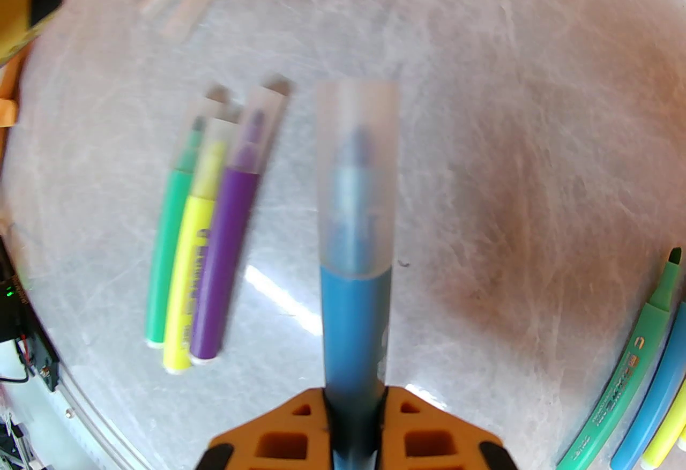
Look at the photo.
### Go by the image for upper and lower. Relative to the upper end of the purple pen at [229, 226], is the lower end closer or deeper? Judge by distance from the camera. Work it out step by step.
Ends: lower [201, 365]; upper [269, 89]
Axis, upper to lower (right, down, forward): (-0.29, 0.95, 0.13)
Result: Deeper

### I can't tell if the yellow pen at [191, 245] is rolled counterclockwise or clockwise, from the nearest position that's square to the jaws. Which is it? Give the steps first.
Ends: upper [222, 118]; lower [174, 374]
Axis, lower to upper (right, down, forward): (0.28, -0.95, -0.14)
Fingers: (0.01, -0.51, 0.86)
Result: Clockwise

